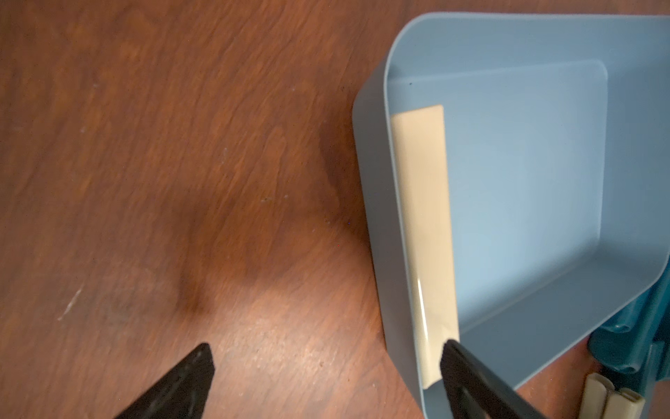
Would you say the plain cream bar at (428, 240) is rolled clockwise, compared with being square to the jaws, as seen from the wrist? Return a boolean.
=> False
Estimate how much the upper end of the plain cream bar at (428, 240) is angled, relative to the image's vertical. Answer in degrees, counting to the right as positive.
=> -4
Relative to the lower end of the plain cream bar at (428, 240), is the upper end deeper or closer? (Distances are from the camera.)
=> Closer.
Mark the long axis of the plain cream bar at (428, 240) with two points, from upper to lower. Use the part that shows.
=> (418, 109) and (439, 391)
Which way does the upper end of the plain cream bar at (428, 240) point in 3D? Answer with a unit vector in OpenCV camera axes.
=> (-0.18, -0.95, -0.25)
